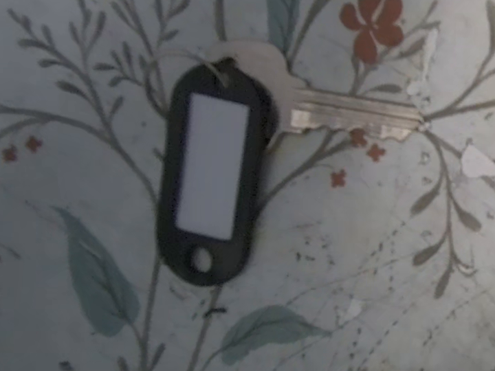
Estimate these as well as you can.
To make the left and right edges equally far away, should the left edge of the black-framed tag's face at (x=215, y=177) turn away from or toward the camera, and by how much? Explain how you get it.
Normal (right, down, forward): x=-0.57, y=0.03, z=-0.82
Result: Turn it 37 degrees toward the camera
